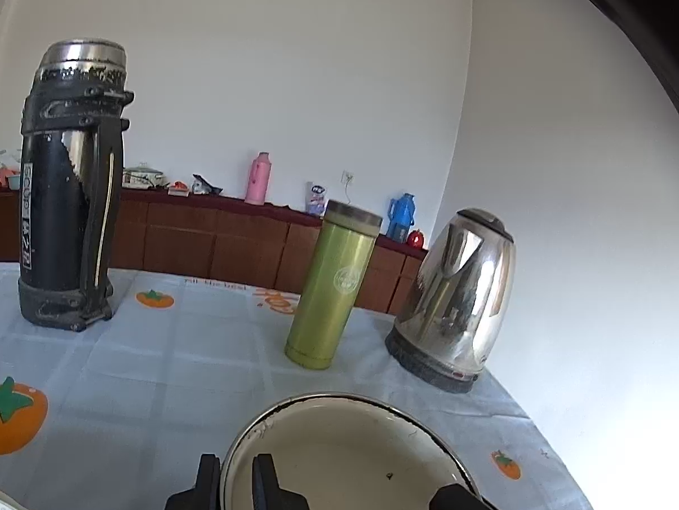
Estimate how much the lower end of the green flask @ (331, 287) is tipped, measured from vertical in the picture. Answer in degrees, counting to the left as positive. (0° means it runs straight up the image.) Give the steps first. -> Ends: lower (303, 367); upper (356, 206)
Result: 18
